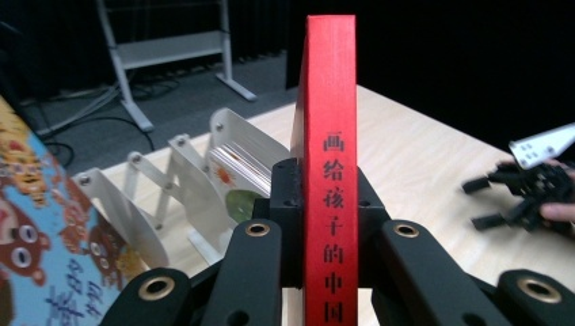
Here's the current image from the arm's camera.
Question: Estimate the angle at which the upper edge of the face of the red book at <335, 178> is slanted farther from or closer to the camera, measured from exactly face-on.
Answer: farther from the camera by 4 degrees

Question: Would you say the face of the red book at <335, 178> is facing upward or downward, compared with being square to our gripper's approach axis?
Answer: upward

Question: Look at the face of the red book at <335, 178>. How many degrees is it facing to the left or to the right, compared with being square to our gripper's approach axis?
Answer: to the right by 1 degree

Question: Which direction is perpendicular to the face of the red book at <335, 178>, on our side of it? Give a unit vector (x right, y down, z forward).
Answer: (0.01, -0.11, -0.99)

